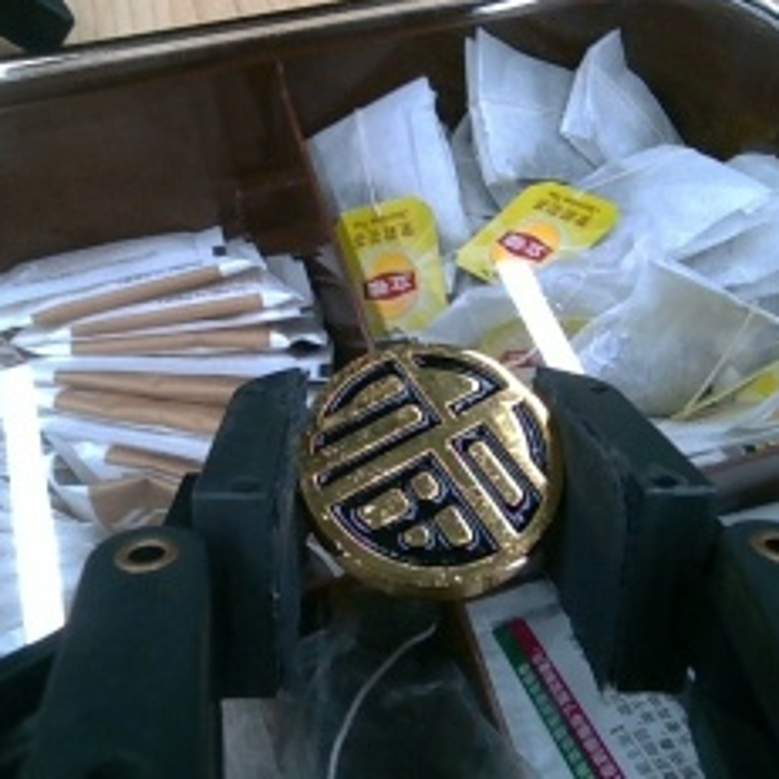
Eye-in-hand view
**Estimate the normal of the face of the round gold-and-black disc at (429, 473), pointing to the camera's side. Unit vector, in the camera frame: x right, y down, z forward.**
[-0.05, -0.60, -0.80]

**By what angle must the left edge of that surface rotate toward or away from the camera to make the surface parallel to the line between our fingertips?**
Turn it toward the camera by 6 degrees

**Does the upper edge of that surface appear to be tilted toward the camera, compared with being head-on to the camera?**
No

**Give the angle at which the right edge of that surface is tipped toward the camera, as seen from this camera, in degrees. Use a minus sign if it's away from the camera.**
0

